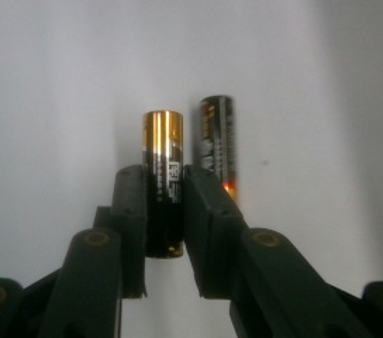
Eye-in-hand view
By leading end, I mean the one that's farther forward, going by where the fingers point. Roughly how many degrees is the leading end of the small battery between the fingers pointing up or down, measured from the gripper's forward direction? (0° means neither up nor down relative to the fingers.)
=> Up by 73 degrees
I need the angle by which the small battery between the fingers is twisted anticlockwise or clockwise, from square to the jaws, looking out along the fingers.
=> Anticlockwise by 2 degrees
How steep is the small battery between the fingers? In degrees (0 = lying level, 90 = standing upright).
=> 9 degrees
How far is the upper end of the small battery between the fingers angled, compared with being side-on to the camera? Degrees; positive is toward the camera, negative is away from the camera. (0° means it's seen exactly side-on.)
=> 4
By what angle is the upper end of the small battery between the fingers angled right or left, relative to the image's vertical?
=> Left by 1 degree
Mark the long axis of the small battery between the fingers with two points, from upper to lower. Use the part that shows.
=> <163, 110> and <166, 257>
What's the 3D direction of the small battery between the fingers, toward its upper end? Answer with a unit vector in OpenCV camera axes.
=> [-0.02, -1.00, -0.03]
